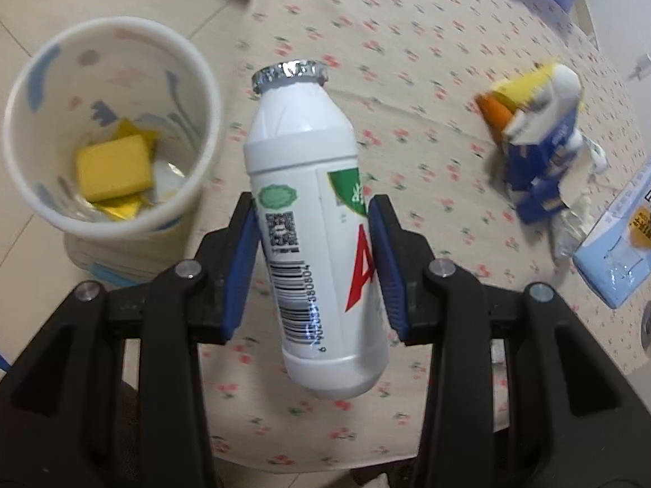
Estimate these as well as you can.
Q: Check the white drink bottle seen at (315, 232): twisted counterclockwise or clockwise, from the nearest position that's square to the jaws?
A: Counterclockwise
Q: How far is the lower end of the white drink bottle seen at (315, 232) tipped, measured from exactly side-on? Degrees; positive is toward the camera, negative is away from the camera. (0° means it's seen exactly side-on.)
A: -12
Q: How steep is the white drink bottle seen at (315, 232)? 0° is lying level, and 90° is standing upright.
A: 13 deg
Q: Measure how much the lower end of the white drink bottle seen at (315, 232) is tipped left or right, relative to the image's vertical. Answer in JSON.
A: {"direction": "right", "degrees": 11}
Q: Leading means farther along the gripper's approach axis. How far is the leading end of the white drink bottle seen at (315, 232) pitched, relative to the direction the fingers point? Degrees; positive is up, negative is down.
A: 65
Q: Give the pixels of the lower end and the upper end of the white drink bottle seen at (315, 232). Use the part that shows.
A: (348, 398) and (284, 61)
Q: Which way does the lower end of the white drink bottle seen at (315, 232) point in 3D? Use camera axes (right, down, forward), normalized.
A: (0.18, 0.96, 0.19)
